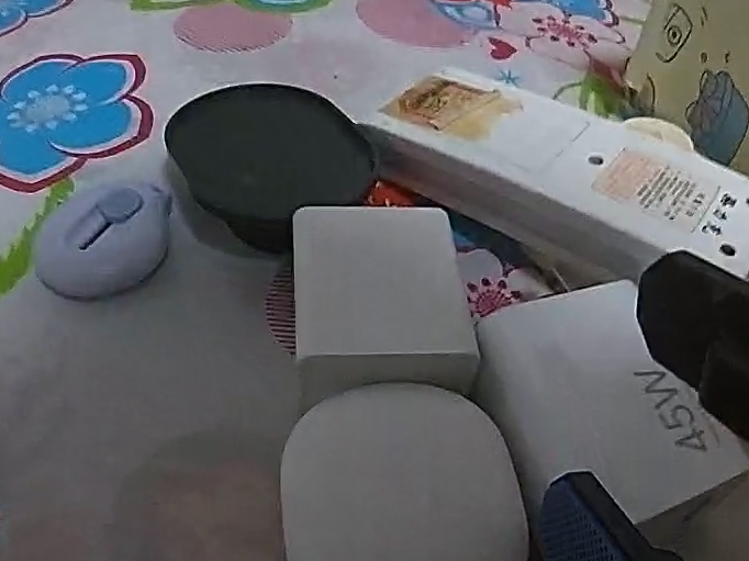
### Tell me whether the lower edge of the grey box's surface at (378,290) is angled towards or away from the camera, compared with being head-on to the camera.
Towards

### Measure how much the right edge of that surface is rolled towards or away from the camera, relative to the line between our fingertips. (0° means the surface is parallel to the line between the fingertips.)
3 degrees towards

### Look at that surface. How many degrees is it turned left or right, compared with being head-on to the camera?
7 degrees right

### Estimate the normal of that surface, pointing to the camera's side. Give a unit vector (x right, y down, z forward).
[0.09, -0.67, -0.73]

